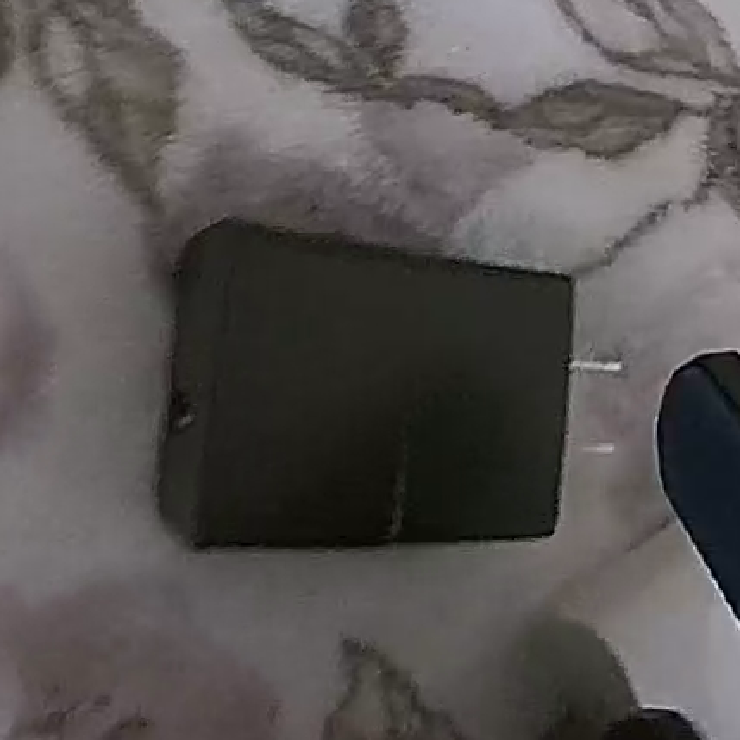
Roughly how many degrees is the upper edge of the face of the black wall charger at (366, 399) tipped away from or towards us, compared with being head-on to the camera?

Towards us by 3°.

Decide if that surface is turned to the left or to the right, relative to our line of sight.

To the right.

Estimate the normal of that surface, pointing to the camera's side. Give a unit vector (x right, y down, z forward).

(0.40, 0.02, -0.92)

